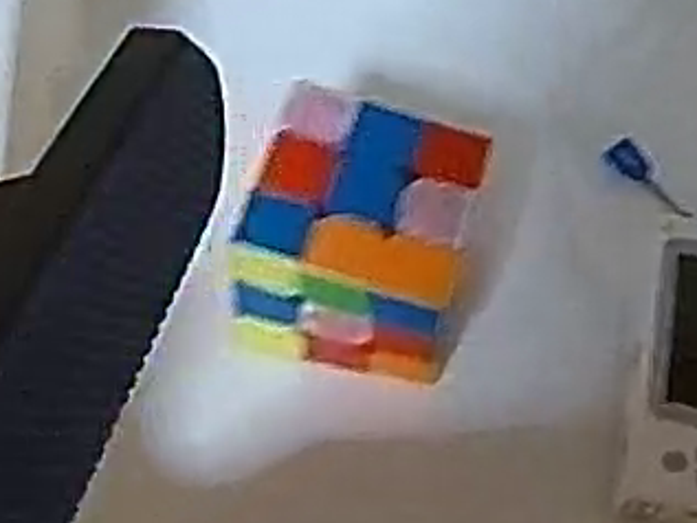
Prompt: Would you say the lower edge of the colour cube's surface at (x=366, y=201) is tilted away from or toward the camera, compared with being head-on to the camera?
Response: toward

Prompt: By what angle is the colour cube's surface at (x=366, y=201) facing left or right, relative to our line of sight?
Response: 6° right

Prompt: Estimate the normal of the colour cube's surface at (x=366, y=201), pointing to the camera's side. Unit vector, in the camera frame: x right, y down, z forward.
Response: [0.08, -0.46, -0.89]

